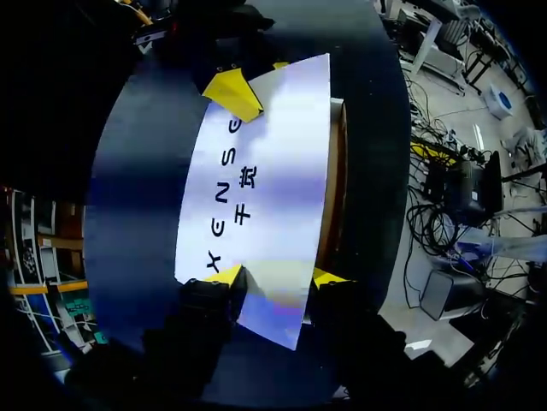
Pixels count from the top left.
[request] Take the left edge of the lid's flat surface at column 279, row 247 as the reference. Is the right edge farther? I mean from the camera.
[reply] No.
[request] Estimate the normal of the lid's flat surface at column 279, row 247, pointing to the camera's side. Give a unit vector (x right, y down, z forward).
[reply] (-0.57, -0.14, -0.81)
